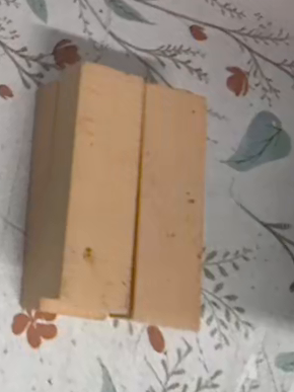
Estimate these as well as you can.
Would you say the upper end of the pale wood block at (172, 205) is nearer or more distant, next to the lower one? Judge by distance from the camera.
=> More distant
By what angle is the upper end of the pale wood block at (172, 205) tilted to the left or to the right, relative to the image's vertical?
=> 1 degree right
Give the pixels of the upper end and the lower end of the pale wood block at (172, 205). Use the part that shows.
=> (175, 85) and (169, 328)
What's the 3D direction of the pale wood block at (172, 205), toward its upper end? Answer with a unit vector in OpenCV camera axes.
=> (0.05, -0.98, 0.18)
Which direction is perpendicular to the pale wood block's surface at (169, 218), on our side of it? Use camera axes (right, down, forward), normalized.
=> (0.59, -0.11, -0.80)
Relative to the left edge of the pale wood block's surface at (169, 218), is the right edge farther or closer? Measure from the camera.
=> Farther
